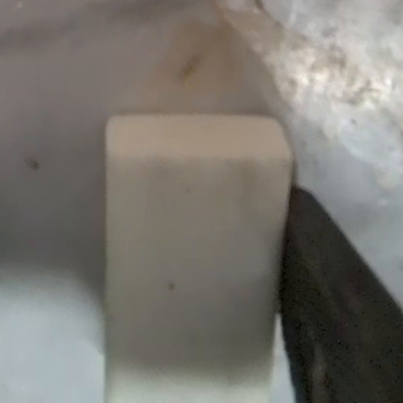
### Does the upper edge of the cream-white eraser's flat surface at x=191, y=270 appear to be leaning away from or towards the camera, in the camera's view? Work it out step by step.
Normal (right, down, forward): (0.11, 0.57, -0.81)
Result: Towards the camera.

